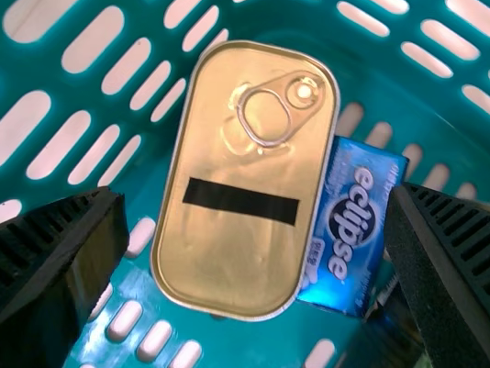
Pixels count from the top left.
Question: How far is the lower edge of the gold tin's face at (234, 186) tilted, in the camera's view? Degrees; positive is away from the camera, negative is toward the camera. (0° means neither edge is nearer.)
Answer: 1

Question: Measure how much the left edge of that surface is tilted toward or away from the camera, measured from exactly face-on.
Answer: away by 4 deg

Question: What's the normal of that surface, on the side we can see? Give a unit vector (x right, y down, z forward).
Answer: [-0.05, 0.02, -1.00]

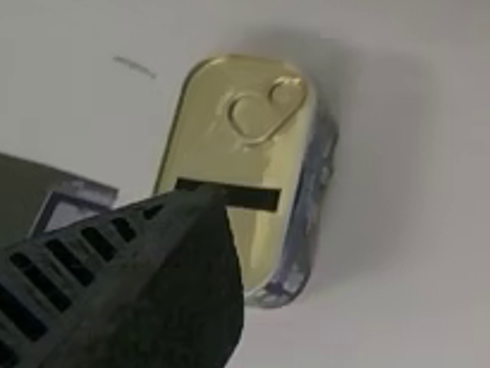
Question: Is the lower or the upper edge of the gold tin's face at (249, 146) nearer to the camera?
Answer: lower

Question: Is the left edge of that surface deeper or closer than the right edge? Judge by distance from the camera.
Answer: deeper

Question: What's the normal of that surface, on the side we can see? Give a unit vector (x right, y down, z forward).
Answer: [-0.30, -0.25, -0.92]

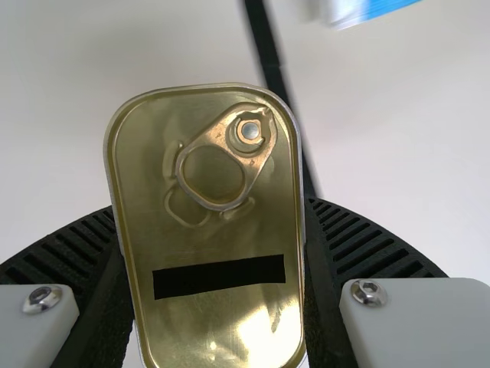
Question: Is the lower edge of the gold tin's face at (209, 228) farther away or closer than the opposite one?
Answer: farther away

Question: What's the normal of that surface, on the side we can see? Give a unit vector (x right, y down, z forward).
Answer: [0.10, 0.12, -0.99]

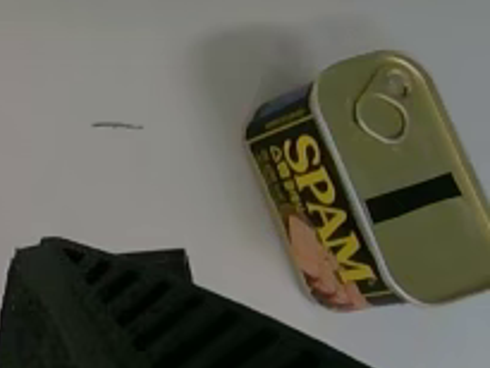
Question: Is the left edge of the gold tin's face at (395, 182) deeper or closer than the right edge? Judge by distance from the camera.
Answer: closer

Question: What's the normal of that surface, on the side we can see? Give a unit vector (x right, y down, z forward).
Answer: [0.48, -0.15, -0.86]

